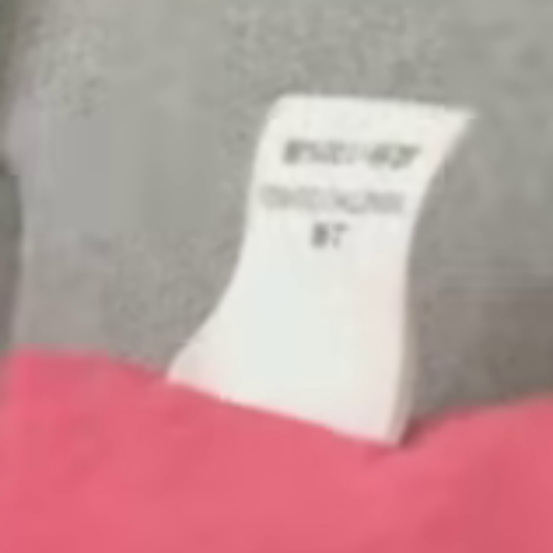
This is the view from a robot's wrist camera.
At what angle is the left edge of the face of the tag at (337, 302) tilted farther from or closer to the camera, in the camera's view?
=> farther by 44°
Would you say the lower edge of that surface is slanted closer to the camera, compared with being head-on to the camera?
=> yes
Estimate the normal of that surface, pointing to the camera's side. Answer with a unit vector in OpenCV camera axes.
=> x=-0.70, y=-0.26, z=-0.67
